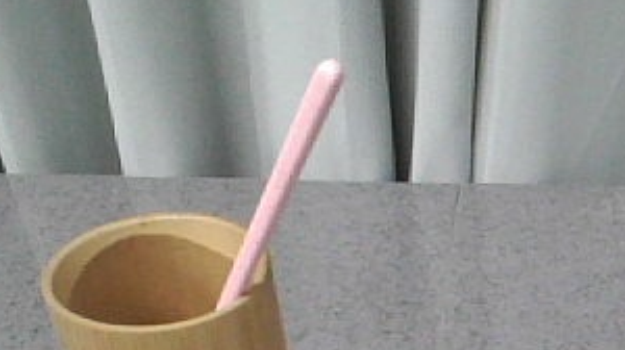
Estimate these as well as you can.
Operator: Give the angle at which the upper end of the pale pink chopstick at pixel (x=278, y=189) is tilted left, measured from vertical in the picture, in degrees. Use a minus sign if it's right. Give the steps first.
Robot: Ends: upper (x=335, y=60); lower (x=223, y=312)
Result: -24
